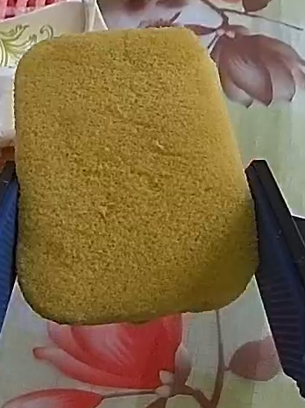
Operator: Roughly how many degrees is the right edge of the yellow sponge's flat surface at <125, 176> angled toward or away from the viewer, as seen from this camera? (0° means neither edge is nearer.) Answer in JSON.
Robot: {"direction": "none", "degrees": 0}
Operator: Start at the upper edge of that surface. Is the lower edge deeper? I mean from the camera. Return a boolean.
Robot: false
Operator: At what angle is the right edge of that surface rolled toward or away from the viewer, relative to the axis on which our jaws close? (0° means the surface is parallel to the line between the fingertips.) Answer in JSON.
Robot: {"direction": "away", "degrees": 1}
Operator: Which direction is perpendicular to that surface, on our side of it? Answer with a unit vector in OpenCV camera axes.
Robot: (0.05, -0.29, -0.96)
